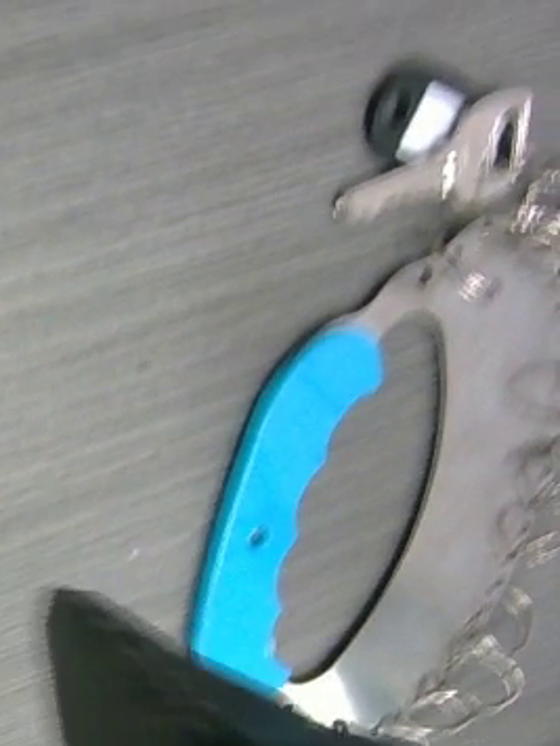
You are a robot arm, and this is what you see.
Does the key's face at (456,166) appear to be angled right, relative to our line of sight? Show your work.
Normal (right, down, forward): [0.66, 0.24, -0.71]
Result: yes

